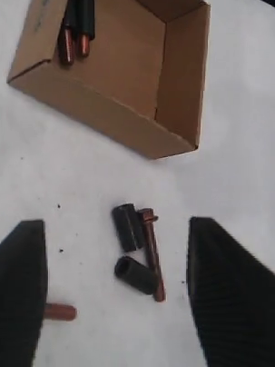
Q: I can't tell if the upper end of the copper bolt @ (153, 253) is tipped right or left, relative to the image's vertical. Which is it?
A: Left.
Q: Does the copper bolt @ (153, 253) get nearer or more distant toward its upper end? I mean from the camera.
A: Nearer.
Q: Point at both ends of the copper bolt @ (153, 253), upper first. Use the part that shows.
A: (144, 209) and (163, 301)
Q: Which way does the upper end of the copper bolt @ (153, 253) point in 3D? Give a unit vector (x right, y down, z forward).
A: (-0.19, -0.97, -0.12)
